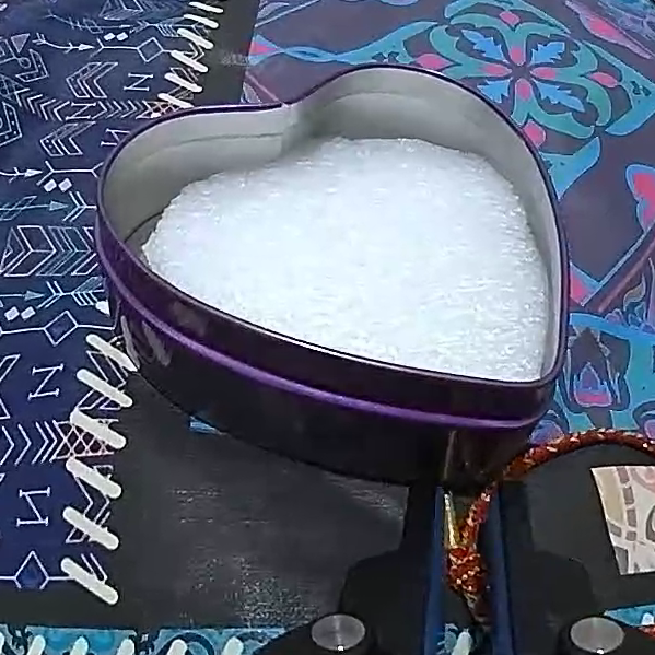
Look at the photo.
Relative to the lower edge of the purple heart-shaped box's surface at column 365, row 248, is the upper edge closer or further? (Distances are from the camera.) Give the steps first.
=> Normal (right, down, forward): [-0.02, -0.63, -0.78]
Result: further
